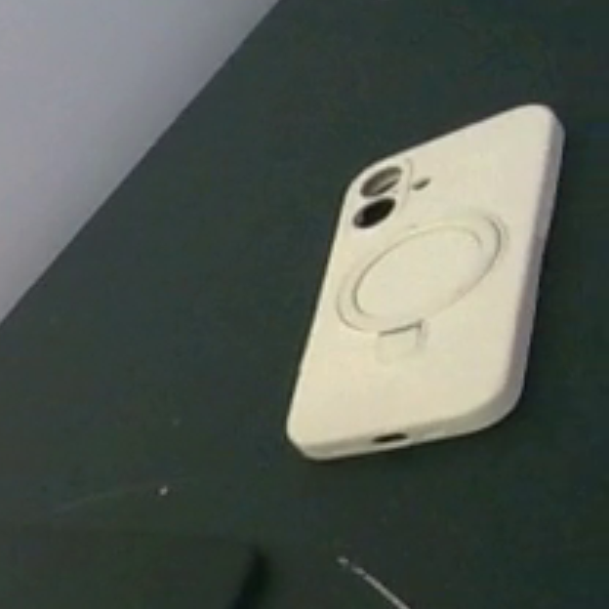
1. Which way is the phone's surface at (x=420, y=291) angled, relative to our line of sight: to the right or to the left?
to the left
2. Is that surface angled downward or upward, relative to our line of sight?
upward
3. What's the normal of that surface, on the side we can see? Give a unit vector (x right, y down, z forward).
(-0.47, -0.65, -0.60)
